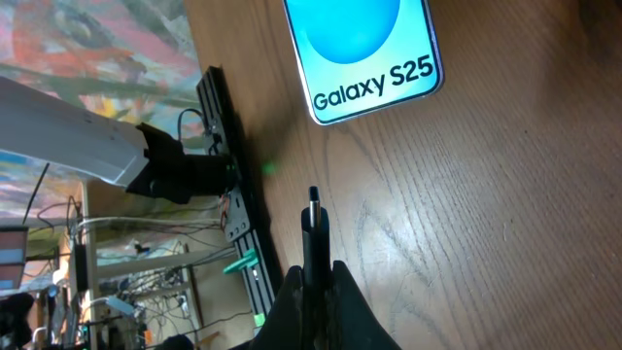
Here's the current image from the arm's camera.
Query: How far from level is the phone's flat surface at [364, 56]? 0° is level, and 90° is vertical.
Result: 17 degrees
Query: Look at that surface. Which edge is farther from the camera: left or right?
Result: Left
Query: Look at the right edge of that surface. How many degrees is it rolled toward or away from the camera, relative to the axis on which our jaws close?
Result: Toward by 33 degrees
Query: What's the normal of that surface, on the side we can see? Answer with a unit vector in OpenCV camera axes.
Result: x=-0.54, y=0.20, z=-0.82
